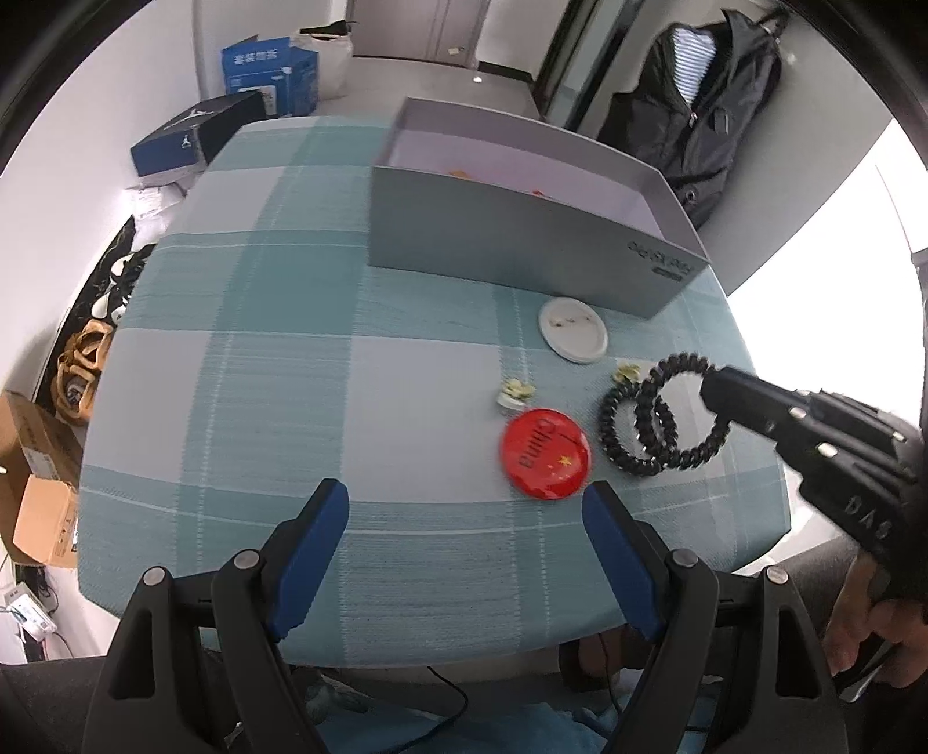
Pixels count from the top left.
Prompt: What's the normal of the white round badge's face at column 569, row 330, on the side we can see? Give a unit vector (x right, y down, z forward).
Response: x=0.21, y=-0.40, z=-0.89

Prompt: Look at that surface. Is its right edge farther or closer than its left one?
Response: farther

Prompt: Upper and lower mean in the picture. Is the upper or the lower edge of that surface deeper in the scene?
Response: upper

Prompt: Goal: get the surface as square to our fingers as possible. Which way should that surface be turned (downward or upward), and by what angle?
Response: turn it 36 deg down

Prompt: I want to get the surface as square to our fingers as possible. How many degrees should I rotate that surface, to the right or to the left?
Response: turn it 14 deg left

